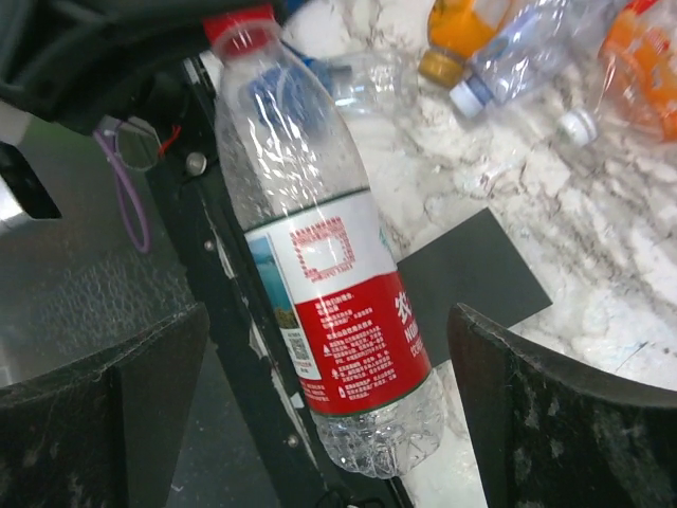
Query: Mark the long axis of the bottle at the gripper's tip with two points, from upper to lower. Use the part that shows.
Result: (235,12) and (397,475)
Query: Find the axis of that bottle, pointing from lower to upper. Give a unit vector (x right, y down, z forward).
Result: [-0.33, -0.94, -0.01]
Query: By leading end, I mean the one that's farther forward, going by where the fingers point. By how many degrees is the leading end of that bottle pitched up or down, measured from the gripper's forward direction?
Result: 42 deg up.
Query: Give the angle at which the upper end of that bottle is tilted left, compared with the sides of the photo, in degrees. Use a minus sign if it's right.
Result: 19
